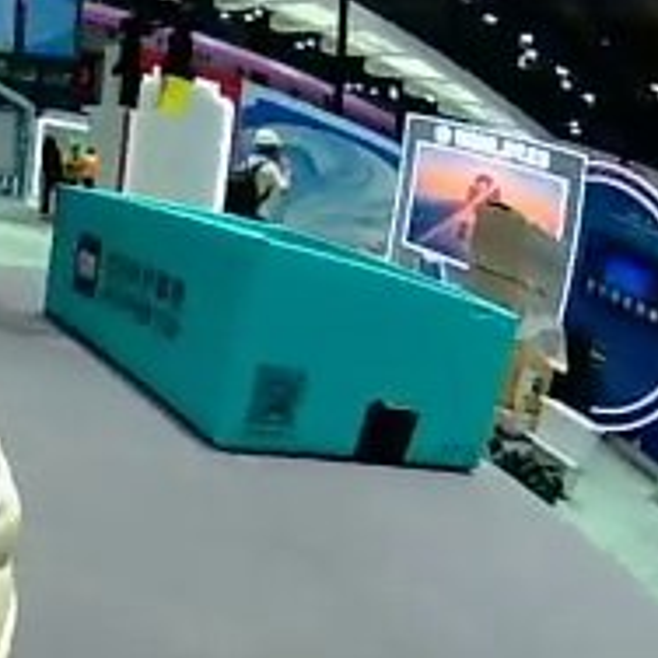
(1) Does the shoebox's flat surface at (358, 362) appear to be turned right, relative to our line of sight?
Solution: Yes.
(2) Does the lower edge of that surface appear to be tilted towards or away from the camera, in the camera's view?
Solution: Away.
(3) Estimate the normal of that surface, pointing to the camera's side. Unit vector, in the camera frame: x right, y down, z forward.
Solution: x=0.62, y=0.27, z=-0.73
